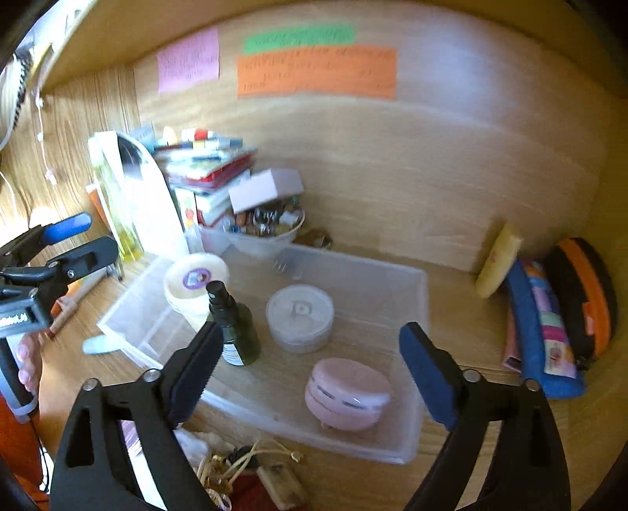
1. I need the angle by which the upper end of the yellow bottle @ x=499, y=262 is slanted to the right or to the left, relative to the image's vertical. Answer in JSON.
{"direction": "right", "degrees": 28}
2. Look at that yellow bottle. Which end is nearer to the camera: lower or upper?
Upper
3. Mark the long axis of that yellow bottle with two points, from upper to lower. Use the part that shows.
x=516, y=228 and x=480, y=296
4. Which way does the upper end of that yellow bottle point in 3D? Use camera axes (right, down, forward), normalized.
(0.00, -0.77, -0.64)
